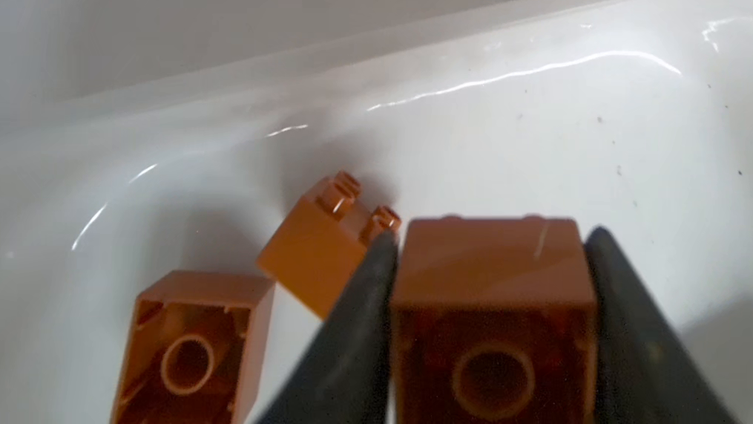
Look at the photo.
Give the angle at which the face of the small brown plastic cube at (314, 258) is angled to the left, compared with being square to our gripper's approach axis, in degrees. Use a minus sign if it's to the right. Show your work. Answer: Normal (right, down, forward): (-0.12, 0.23, -0.97)
Fingers: (0.15, -0.77, 0.62)
Result: -5
